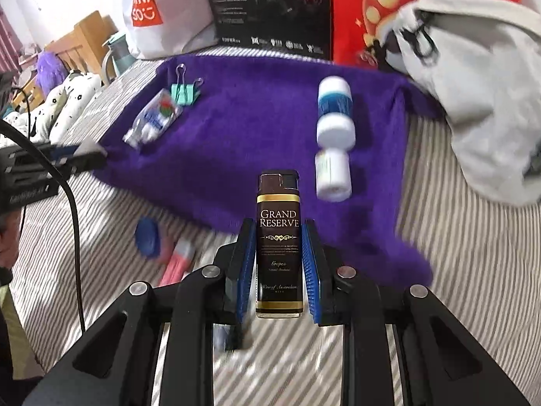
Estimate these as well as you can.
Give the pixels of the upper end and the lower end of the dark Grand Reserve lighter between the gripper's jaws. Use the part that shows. (x=277, y=170) and (x=280, y=318)
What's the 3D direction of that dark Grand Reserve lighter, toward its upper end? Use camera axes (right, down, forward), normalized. x=-0.01, y=-0.95, z=0.31
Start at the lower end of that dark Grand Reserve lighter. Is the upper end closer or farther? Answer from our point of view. farther
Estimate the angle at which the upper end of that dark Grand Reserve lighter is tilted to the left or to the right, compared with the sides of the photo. left by 1°
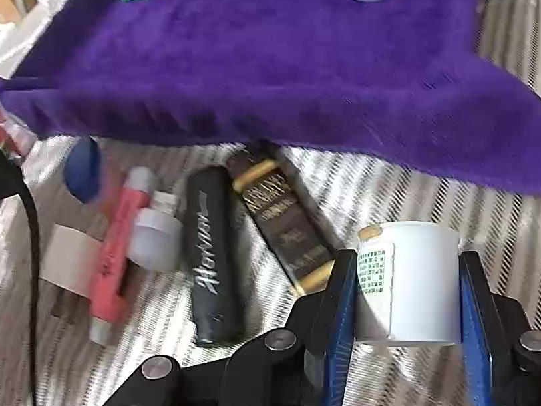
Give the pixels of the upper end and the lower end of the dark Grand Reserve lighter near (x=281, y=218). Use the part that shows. (x=240, y=149) and (x=325, y=286)
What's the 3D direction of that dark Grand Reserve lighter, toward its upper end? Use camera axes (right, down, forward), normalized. x=-0.44, y=-0.72, z=0.55
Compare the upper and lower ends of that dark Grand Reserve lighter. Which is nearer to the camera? lower
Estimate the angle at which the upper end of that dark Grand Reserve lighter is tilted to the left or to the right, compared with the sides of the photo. left by 32°
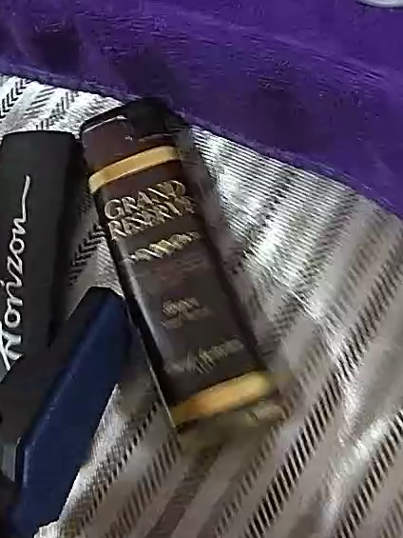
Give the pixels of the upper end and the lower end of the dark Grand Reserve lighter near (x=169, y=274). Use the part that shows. (x=115, y=108) and (x=233, y=436)
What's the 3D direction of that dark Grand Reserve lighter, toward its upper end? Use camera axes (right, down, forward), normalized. x=-0.33, y=-0.88, z=0.34
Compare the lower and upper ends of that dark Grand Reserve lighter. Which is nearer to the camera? lower
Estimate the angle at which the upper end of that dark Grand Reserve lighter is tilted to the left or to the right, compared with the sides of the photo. left by 20°
